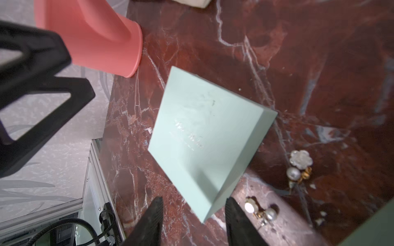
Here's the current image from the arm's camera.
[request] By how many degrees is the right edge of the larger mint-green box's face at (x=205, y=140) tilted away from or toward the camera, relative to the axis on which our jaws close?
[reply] toward by 41 deg
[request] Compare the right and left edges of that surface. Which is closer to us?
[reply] right
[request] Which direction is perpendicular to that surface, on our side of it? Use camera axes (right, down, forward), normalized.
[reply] x=-0.64, y=-0.01, z=-0.77
